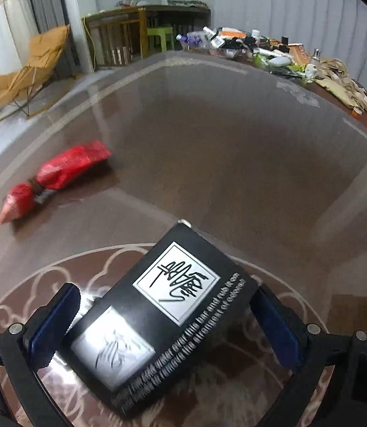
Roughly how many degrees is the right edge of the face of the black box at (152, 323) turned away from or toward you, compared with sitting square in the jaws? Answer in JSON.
{"direction": "toward", "degrees": 3}
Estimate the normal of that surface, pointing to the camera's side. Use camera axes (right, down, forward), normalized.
[0.05, -0.54, -0.84]
